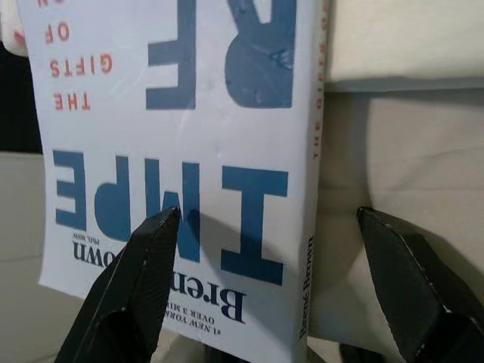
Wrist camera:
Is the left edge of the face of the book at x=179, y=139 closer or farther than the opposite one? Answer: farther
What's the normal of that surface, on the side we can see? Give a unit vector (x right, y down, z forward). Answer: (-0.45, 0.19, -0.87)
